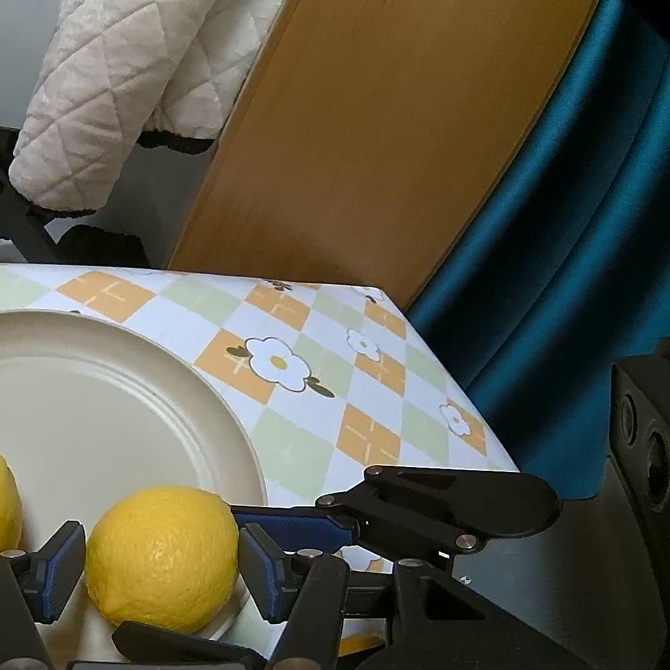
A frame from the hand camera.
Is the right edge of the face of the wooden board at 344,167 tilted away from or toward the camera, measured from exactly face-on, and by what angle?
away from the camera by 11 degrees
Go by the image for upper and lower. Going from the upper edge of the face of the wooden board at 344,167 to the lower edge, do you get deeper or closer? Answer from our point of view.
deeper
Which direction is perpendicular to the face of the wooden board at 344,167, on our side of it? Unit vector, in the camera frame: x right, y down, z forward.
[0.13, 0.59, -0.79]
